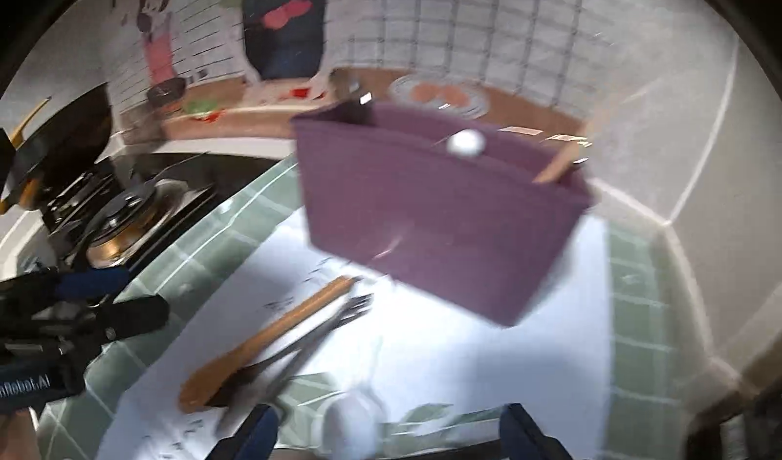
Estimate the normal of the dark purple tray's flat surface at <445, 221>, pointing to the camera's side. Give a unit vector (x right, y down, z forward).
(-0.45, 0.51, -0.73)

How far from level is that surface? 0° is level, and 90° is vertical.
89 degrees

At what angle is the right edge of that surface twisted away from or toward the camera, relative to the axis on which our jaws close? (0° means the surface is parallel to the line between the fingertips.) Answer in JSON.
{"direction": "toward", "degrees": 27}

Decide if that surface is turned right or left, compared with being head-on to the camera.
Left

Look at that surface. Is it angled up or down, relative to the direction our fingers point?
Down

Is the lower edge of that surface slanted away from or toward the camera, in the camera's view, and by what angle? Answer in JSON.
{"direction": "away", "degrees": 30}

